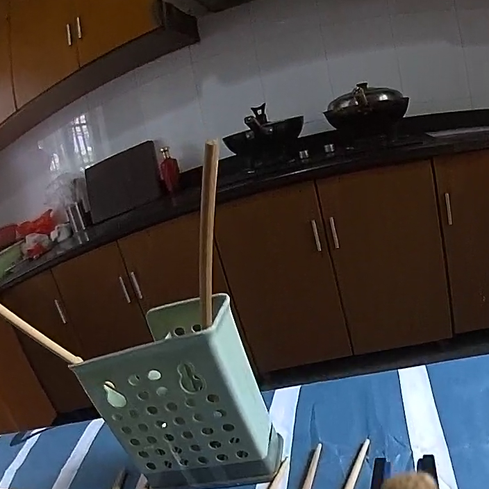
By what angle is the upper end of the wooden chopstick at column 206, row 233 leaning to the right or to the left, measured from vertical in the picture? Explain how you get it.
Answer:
Ends: upper column 213, row 139; lower column 206, row 329
Result: 2° to the right.
